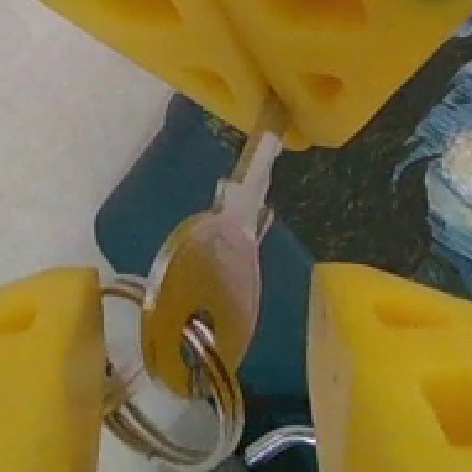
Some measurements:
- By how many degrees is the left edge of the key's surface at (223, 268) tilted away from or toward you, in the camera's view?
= toward by 47°
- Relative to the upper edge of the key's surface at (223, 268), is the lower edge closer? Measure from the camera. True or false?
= false
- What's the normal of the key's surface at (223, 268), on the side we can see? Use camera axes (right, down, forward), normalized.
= (0.74, 0.09, -0.67)
